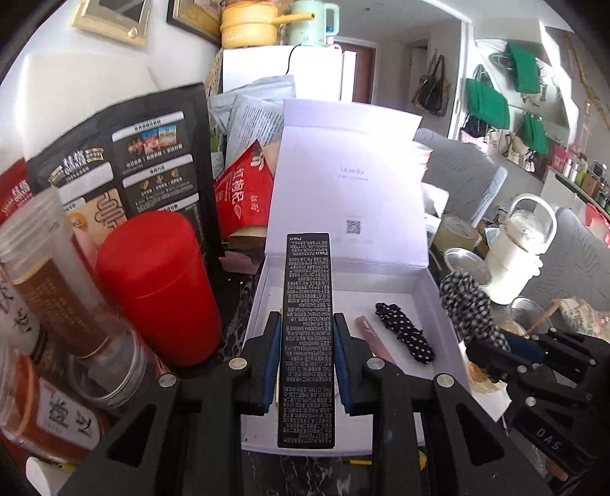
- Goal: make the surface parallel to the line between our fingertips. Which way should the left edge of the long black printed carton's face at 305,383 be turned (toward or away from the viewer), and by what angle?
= turn it 6° toward the viewer
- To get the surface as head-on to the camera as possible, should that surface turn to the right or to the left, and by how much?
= turn it 4° right
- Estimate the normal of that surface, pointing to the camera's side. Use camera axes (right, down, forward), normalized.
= x=-0.08, y=-0.53, z=-0.84
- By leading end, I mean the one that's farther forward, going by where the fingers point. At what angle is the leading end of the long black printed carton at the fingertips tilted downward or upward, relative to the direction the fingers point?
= 43° up
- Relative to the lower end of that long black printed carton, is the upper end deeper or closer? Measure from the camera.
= deeper
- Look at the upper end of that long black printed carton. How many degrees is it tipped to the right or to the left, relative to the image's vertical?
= 2° right
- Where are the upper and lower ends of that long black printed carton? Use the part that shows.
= 309,233 and 303,449
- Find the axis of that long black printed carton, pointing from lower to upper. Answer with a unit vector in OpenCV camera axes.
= x=0.03, y=-0.83, z=0.56
